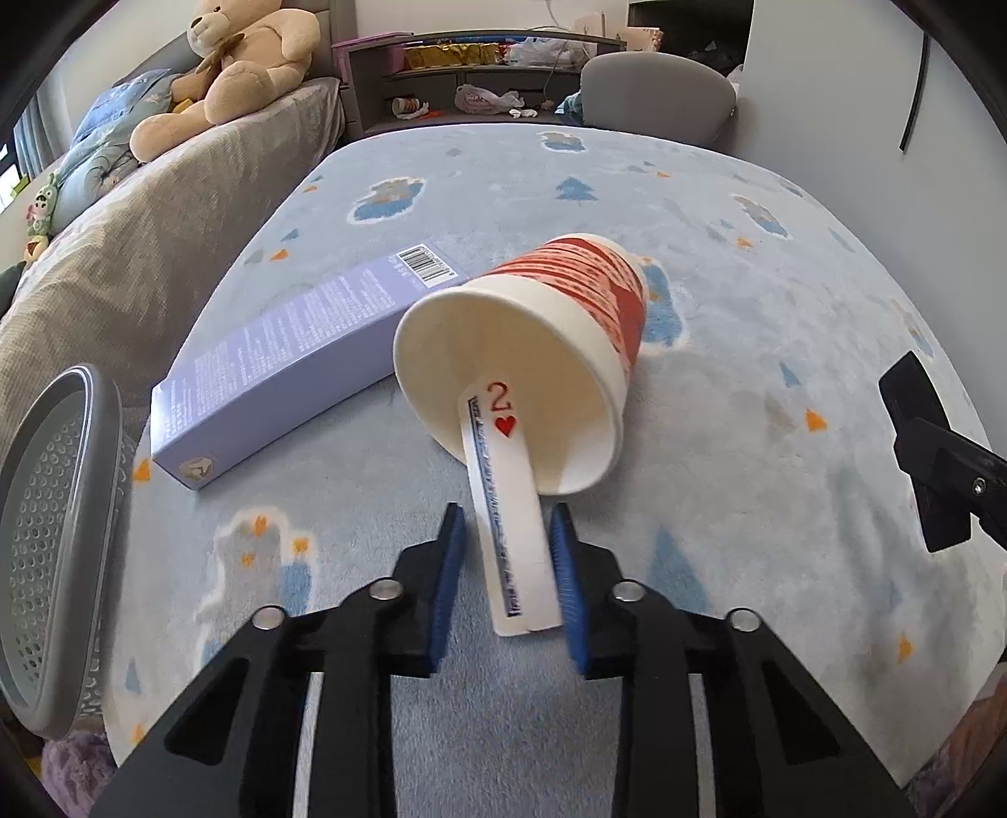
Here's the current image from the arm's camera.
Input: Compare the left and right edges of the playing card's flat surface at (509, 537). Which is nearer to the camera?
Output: right
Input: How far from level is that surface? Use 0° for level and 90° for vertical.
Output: 24 degrees
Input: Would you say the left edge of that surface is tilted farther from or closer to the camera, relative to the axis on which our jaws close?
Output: farther
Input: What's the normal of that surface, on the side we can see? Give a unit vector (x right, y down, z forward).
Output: x=-0.24, y=-0.26, z=-0.94
